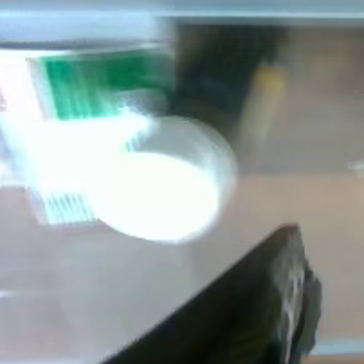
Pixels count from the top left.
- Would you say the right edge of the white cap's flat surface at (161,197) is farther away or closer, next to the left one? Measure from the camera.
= Closer.
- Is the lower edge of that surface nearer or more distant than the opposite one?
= More distant.
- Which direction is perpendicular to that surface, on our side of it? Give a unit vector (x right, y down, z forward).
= [-0.38, 0.50, -0.78]
